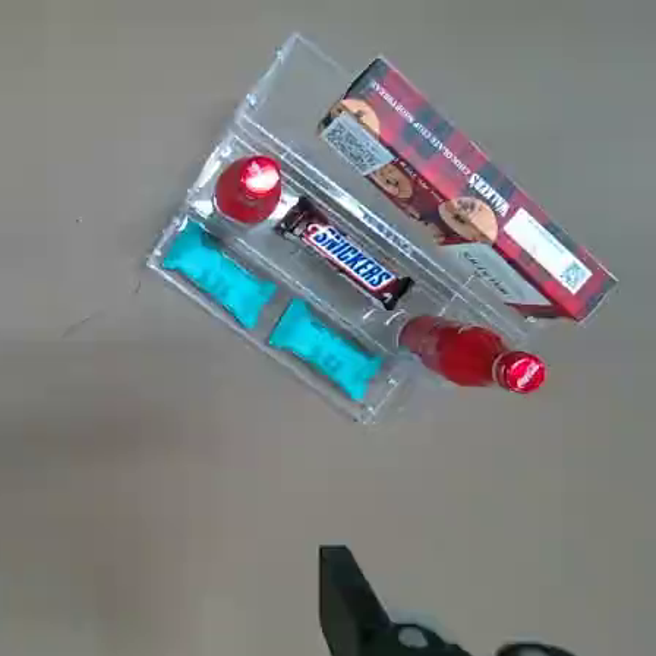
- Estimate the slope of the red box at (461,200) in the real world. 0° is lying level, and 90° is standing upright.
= 0 degrees
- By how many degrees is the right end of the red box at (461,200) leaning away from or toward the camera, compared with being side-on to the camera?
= Away by 17 degrees
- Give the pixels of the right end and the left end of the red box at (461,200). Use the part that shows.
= (591,313) and (340,96)
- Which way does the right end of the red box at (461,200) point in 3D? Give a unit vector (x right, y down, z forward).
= (0.75, 0.62, 0.25)
